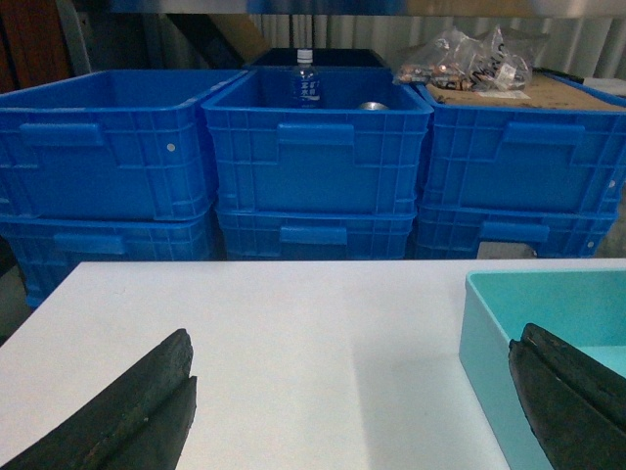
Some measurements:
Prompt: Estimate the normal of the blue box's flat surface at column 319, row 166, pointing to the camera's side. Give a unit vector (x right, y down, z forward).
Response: x=-0.04, y=0.53, z=-0.85

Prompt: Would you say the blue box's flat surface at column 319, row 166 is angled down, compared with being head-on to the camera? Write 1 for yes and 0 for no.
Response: 1

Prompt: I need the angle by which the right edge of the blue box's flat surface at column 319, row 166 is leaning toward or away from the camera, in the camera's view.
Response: Toward by 2 deg.

